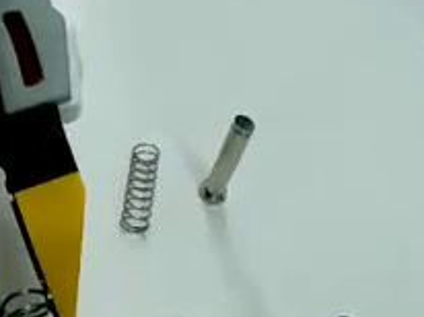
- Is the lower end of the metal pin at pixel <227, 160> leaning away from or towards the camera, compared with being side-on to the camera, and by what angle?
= 48 degrees away from the camera
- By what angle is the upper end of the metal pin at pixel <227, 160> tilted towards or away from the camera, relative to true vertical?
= 1 degree towards the camera
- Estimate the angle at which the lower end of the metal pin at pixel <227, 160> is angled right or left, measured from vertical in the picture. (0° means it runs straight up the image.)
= 25 degrees left
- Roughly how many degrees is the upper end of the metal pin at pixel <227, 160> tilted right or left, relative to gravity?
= 0 degrees
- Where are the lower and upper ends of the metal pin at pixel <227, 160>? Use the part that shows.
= <207, 203> and <247, 116>
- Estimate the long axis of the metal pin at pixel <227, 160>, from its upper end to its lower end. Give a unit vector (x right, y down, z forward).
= x=-0.26, y=0.61, z=0.75
